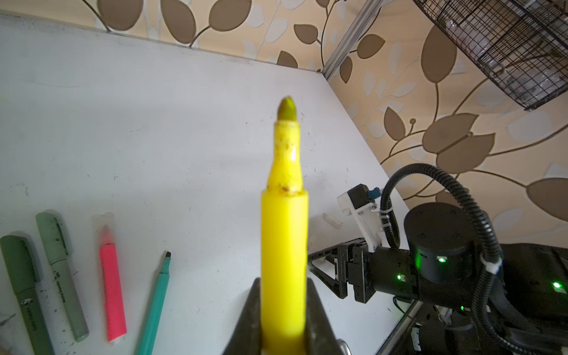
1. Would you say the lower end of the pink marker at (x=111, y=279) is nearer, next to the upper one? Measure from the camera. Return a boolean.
true
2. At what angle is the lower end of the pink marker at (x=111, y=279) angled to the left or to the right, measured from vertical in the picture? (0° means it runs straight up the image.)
to the right by 6 deg
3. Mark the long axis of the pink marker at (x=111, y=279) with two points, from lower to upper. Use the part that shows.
(x=118, y=339) and (x=105, y=225)
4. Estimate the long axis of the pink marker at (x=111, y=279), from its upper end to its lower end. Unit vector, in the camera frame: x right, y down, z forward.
[0.41, 0.85, -0.33]
